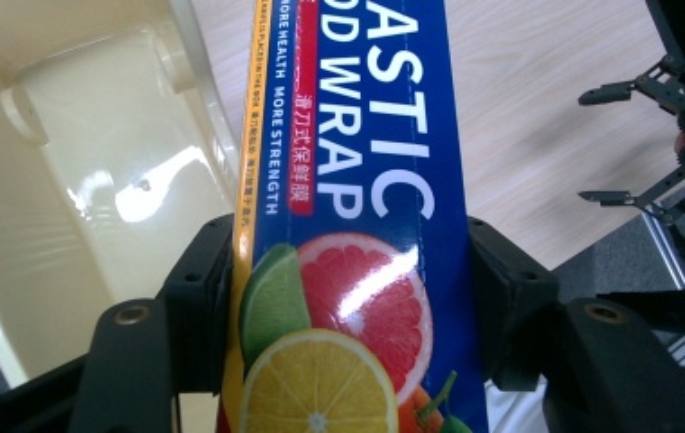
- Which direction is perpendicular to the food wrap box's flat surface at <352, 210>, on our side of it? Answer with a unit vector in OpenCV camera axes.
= x=0.20, y=-0.31, z=-0.93
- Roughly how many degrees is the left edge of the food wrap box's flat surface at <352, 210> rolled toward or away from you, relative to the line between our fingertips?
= 6 deg toward me
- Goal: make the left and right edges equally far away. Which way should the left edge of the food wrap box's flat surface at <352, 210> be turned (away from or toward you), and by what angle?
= turn it 13 deg away from me
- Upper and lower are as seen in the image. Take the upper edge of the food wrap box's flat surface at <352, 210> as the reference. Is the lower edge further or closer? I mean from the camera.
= closer
